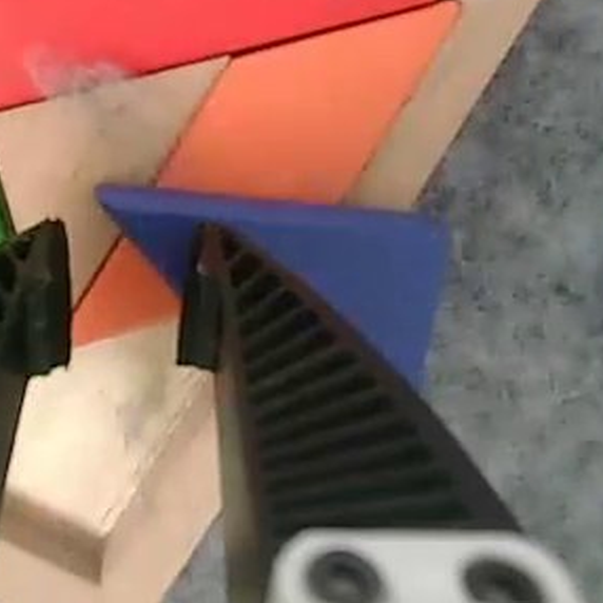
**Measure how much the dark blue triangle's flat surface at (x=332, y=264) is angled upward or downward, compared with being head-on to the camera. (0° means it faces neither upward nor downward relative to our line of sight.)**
26° downward

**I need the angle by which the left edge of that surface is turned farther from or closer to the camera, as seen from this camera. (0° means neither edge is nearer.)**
13° closer to the camera

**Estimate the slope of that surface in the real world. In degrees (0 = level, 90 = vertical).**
11°

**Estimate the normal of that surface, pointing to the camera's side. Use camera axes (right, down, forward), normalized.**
x=0.18, y=0.47, z=-0.87

